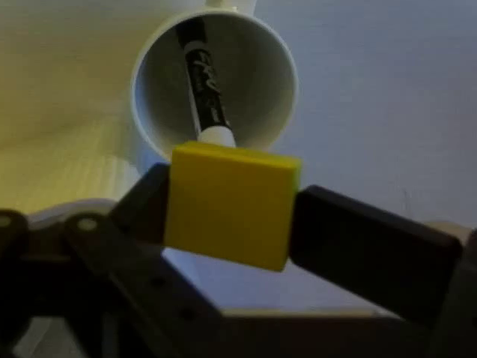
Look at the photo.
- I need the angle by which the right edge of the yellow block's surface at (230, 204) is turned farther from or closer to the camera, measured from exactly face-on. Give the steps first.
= Normal (right, down, forward): x=-0.08, y=0.22, z=-0.97
Result: 6 deg closer
